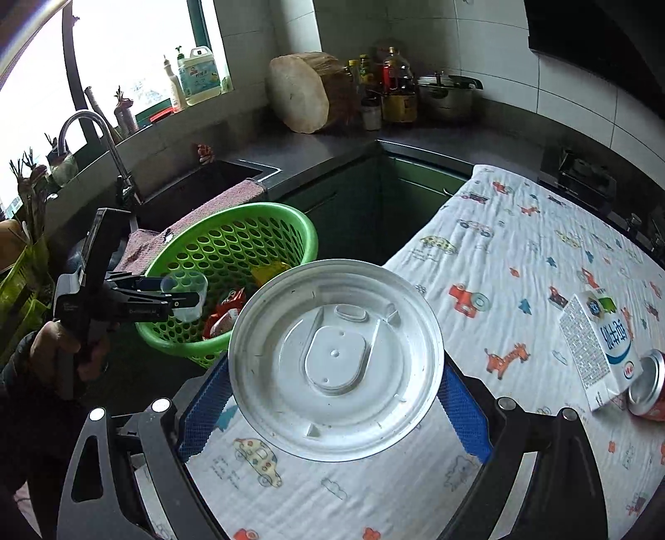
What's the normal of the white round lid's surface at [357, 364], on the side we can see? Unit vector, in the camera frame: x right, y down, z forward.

[-0.10, -0.60, -0.80]

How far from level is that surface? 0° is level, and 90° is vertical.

10 degrees

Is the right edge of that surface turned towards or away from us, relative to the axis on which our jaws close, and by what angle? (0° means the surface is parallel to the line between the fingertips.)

Towards by 6 degrees

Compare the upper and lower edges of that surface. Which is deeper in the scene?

Upper

